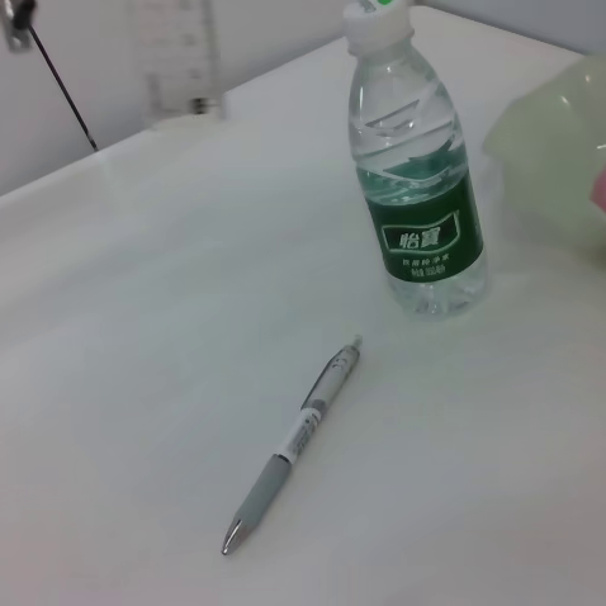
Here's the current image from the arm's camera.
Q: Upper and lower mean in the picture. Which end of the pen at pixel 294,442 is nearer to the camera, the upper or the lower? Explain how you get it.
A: Ends: upper 359,335; lower 226,556
Axis, lower to upper (right, down, forward): (0.44, -0.62, 0.64)
Result: Lower.
